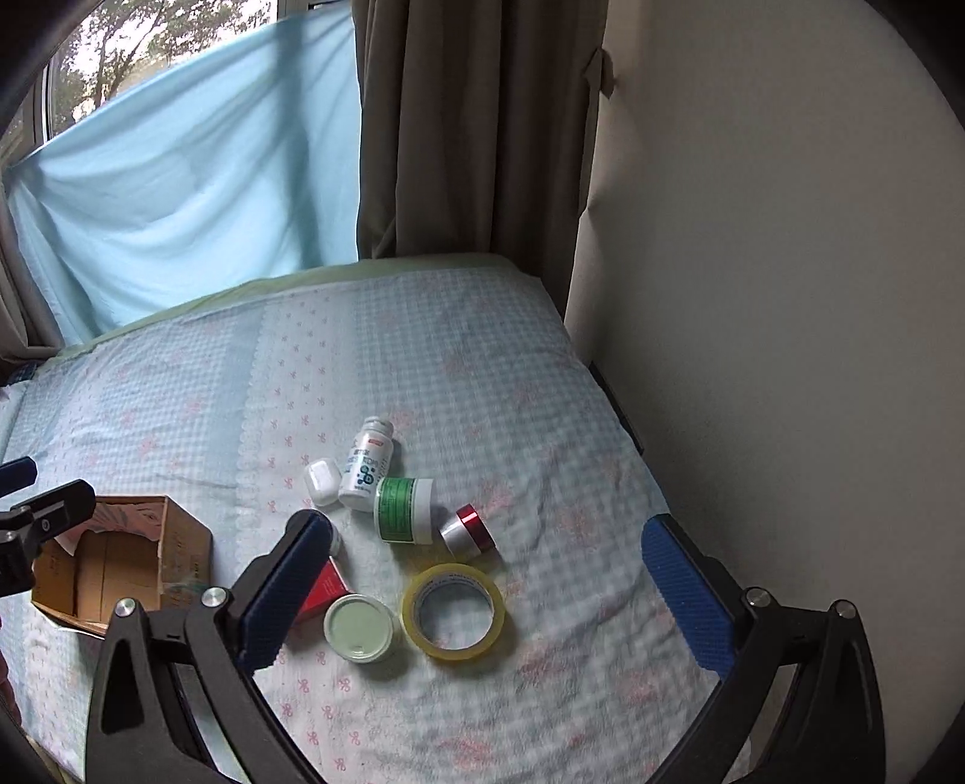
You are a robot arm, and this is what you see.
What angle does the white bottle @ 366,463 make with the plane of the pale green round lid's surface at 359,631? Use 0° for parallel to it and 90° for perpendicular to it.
1°

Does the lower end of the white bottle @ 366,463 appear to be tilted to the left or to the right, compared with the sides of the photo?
Left

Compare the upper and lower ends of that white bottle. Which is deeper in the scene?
Upper

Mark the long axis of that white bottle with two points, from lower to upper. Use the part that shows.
353,509 and 381,417

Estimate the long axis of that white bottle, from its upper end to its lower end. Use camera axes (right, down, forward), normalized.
[-0.10, 0.74, -0.66]

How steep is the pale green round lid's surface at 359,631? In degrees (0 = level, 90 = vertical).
2°

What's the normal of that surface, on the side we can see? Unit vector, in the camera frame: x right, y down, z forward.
[0.02, -0.65, -0.76]

